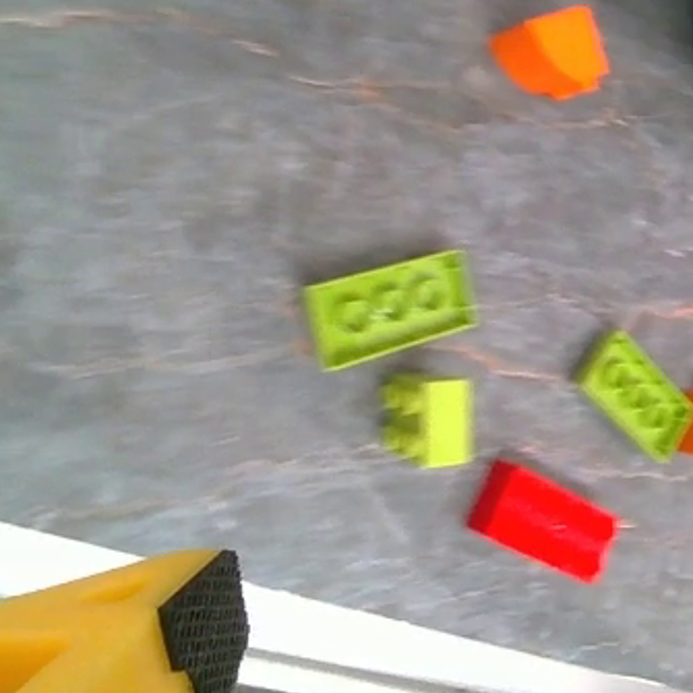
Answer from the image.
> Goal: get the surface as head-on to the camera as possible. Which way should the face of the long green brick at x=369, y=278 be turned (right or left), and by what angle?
Turn it 23° left.
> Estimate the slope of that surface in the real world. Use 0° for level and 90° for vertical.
4°.
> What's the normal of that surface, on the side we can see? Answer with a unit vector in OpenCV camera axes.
x=0.36, y=0.02, z=-0.93
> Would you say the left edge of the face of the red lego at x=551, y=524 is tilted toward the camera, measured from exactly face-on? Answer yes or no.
Yes.
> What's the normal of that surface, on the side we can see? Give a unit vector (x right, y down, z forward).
x=0.34, y=0.07, z=-0.94
